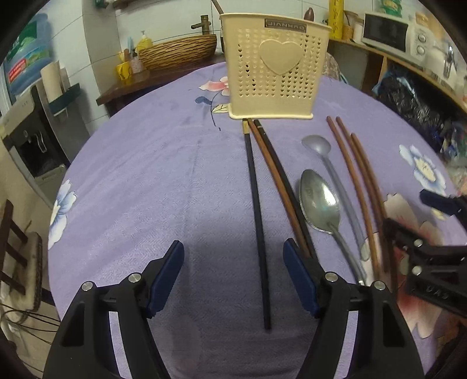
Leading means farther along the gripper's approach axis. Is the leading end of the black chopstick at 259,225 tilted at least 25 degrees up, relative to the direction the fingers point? yes
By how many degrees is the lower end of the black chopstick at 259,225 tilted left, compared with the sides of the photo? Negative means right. -6
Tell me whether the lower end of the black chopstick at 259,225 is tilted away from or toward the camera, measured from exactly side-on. toward
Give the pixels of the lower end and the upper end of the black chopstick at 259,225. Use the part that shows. 268,330 and 244,119
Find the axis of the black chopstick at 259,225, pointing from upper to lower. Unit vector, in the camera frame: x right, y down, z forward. (0.03, 0.77, -0.63)
